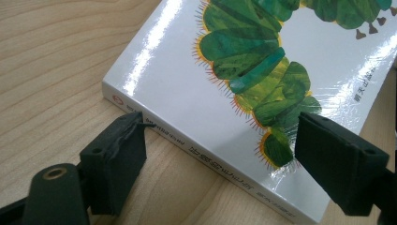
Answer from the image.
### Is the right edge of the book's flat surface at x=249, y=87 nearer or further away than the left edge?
Further away.

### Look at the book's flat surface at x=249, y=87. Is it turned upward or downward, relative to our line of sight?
Upward.

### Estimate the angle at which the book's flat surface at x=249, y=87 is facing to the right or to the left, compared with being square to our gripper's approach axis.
11 deg to the right.

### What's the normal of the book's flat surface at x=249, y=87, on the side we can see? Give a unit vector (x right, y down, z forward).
x=0.16, y=-0.21, z=-0.96

